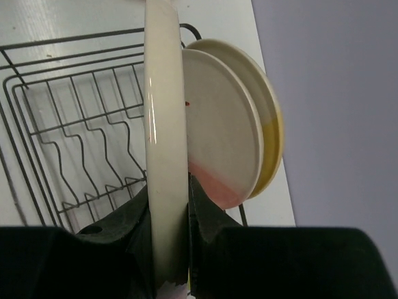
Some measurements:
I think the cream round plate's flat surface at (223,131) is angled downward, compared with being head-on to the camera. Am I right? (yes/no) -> Yes.
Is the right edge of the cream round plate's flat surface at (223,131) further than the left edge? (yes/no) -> No.
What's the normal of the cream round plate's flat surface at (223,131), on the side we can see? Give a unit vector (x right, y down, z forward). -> (-0.71, 0.27, -0.65)
